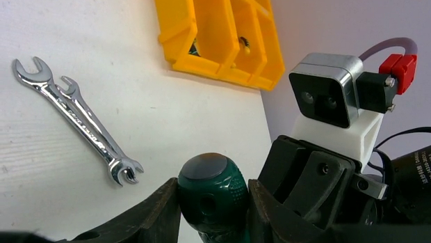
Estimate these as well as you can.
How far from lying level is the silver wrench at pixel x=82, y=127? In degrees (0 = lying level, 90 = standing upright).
2°

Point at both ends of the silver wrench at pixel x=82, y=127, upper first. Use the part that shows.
x=19, y=57 and x=134, y=184

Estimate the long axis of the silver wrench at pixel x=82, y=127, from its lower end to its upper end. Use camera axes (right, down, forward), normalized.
(-0.51, -0.79, -0.34)

